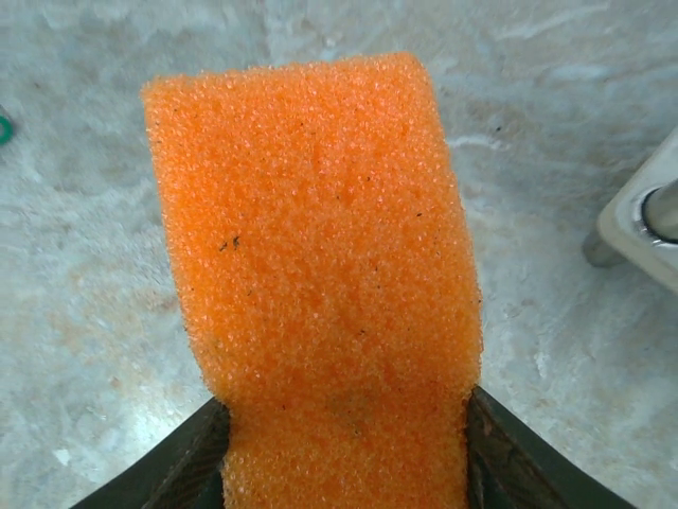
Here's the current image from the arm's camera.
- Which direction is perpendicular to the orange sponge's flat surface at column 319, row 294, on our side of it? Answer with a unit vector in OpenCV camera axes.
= (-0.03, -0.17, -0.98)
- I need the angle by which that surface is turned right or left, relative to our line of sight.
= Left by 4°.
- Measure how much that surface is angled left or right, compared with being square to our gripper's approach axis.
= 0°.
